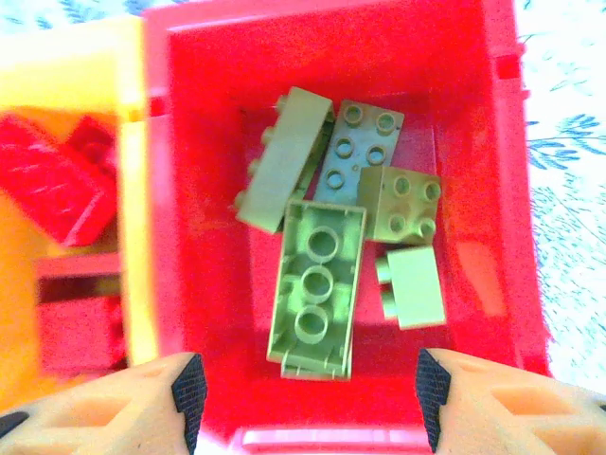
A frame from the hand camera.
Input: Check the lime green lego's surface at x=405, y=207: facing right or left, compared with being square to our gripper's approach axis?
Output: Right
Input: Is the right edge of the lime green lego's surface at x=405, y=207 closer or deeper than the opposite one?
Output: Deeper
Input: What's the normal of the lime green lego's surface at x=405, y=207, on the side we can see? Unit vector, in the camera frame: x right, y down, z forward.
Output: [0.30, 0.02, -0.96]
